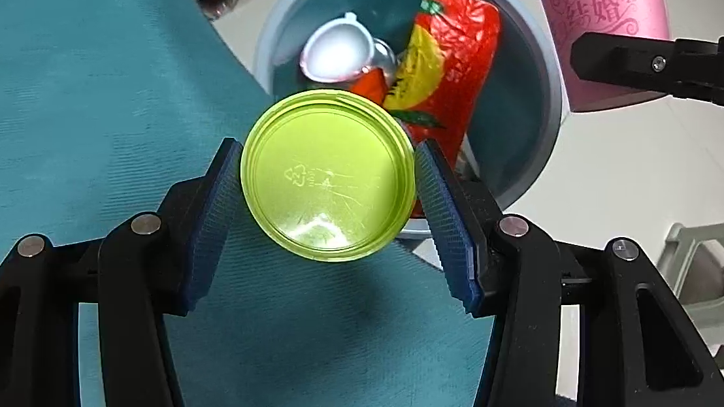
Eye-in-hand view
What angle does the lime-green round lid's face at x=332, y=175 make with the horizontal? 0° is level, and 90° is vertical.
11°
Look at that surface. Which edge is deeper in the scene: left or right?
right
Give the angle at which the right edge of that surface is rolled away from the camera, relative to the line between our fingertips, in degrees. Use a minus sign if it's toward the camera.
11
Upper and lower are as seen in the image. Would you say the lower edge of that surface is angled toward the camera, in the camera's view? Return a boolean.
true
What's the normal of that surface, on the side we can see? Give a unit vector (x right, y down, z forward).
[0.29, -0.12, -0.95]
